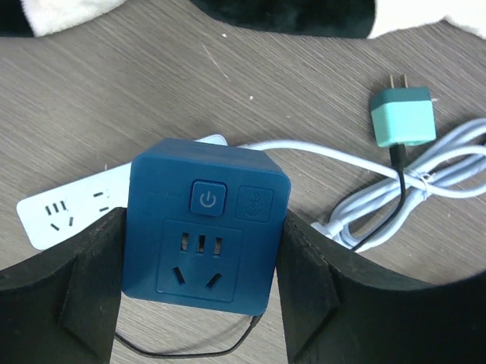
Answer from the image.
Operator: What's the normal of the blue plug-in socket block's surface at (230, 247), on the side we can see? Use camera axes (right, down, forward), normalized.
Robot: (0.07, 0.22, -0.97)
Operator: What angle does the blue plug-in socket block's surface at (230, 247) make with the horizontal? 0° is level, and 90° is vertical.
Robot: 8°.
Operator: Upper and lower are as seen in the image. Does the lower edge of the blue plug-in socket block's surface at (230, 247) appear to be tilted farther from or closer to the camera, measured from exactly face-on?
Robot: Farther.
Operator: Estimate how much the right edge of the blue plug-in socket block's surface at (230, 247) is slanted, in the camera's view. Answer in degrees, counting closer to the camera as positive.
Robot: -2
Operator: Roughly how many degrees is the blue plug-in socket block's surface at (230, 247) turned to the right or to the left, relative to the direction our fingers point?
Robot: Left by 3°.
